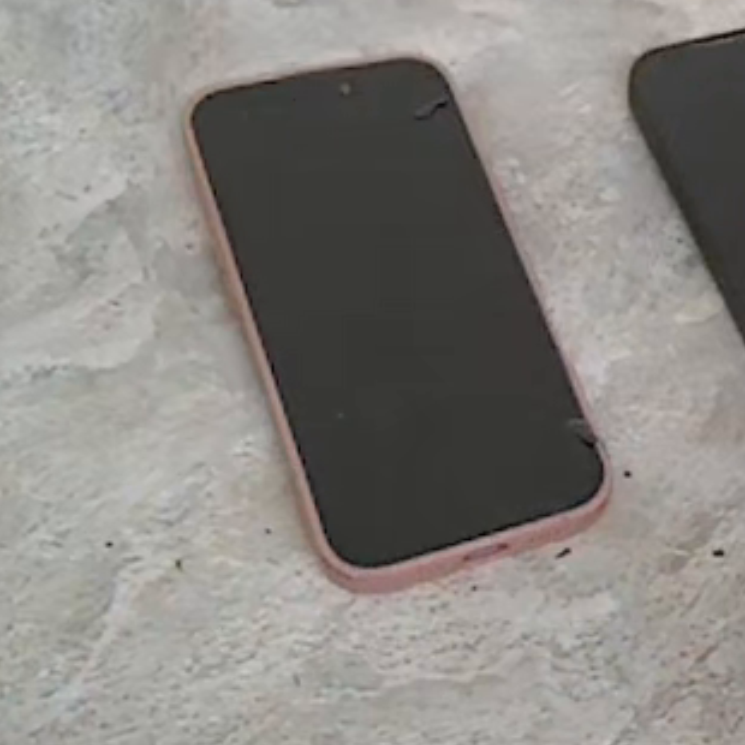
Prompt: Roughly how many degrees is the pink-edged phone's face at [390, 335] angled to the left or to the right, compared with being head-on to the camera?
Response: 1 degree left

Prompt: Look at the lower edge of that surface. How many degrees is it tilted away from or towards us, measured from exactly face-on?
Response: 35 degrees towards

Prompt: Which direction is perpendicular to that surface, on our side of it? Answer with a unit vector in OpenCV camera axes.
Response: [-0.02, -0.56, -0.83]

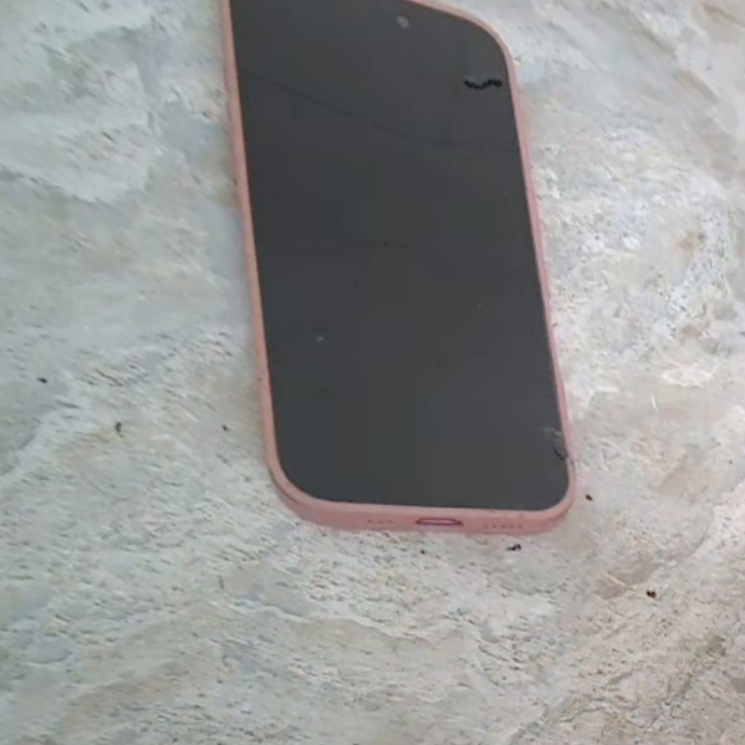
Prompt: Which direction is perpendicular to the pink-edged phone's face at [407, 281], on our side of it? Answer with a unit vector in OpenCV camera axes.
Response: [0.05, -0.57, -0.82]

